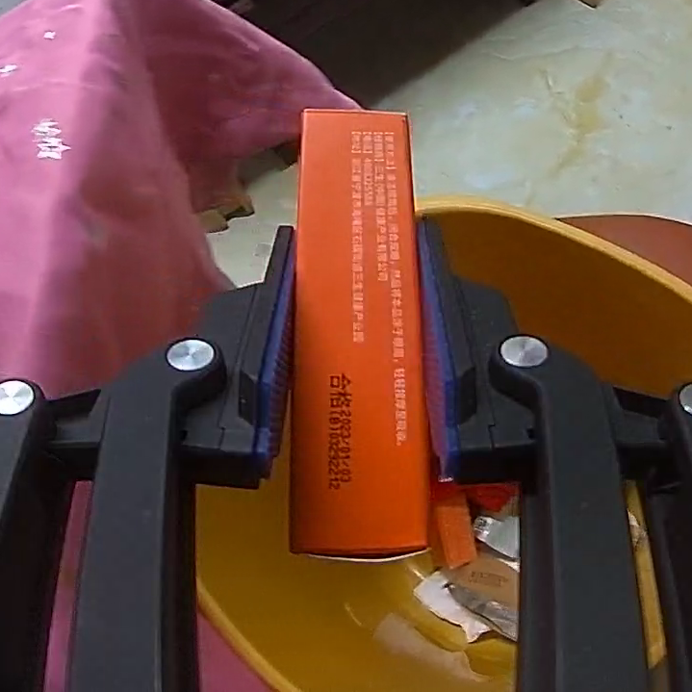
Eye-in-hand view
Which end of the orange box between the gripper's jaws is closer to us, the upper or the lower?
The lower end
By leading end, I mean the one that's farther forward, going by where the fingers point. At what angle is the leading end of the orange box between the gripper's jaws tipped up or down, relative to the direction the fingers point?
35 degrees up
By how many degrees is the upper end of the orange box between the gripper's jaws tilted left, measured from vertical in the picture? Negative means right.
0
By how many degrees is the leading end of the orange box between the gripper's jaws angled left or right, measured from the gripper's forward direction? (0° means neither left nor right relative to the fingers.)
0 degrees
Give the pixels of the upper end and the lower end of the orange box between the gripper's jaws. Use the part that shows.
(x=358, y=110) and (x=356, y=557)
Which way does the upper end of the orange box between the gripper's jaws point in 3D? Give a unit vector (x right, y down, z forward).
(0.01, -0.96, 0.28)
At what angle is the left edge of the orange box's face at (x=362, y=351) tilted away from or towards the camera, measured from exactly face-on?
4 degrees towards the camera
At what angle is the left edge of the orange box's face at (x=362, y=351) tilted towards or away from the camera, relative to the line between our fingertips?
3 degrees towards the camera
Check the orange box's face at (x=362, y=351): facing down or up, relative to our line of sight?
Up
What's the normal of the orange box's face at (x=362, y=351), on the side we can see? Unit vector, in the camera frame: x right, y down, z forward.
(0.05, -0.28, -0.96)
